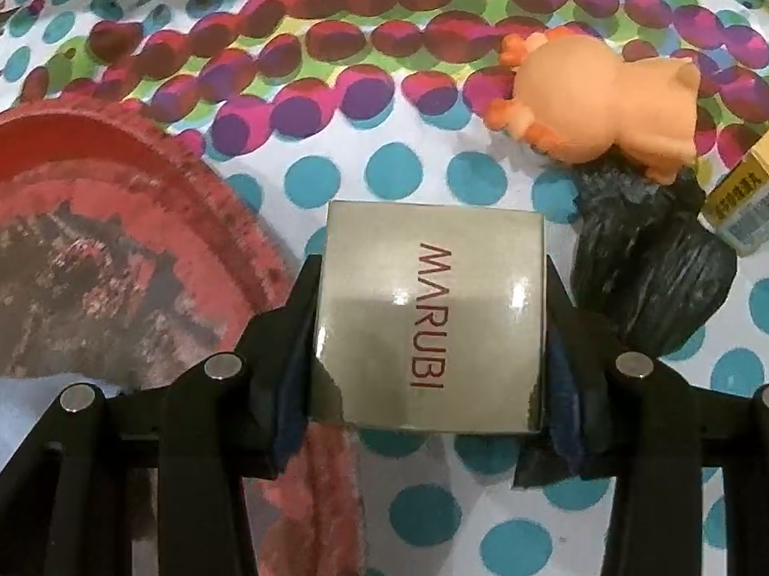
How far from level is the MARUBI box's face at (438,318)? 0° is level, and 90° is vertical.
8 degrees
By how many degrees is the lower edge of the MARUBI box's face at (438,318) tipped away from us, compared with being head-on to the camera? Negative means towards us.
-2
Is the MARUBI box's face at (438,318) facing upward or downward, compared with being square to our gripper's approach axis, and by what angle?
up by 38 degrees
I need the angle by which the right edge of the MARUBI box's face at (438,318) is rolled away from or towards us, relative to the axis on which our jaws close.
towards by 2 degrees
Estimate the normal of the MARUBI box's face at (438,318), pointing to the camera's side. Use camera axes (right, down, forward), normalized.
(-0.11, -0.09, -0.99)
